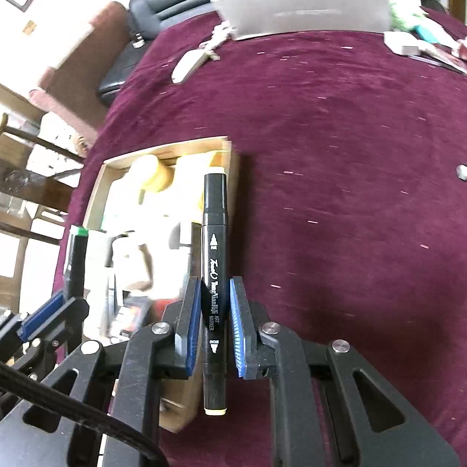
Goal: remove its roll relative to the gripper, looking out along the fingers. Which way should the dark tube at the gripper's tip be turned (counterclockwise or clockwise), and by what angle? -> 0°
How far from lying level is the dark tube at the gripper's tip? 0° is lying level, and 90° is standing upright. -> 6°
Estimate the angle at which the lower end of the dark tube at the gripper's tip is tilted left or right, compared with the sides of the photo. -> 0°
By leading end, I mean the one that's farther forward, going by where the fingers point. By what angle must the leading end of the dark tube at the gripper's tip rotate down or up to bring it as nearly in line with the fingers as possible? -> turn it down by 65°
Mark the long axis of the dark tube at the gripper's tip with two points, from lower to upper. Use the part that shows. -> (215, 415) and (216, 173)
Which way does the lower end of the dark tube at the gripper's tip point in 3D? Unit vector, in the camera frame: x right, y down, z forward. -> x=0.01, y=0.99, z=-0.16
